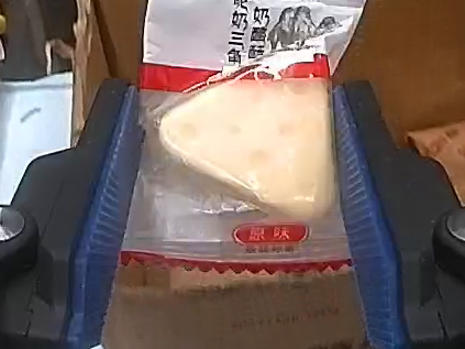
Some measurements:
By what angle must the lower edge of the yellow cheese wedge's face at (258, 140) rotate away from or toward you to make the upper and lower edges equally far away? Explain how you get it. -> Normal (right, down, forward): (-0.02, -0.27, -0.96)
Result: Turn it 18 degrees away from me.
